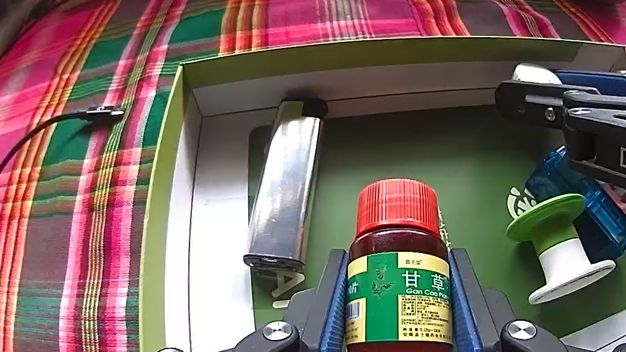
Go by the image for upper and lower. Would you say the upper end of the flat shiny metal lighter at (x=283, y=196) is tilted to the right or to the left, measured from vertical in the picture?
to the right
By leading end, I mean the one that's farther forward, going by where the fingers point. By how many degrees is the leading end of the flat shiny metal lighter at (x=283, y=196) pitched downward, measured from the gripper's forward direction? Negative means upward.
-41
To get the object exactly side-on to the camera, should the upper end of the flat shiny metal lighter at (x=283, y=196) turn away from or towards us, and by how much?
turn it 30 degrees towards us
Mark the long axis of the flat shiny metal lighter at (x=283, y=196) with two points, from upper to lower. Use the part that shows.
(x=302, y=95) and (x=270, y=298)
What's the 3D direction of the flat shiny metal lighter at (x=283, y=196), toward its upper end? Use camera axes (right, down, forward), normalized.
x=0.11, y=-0.84, z=0.52
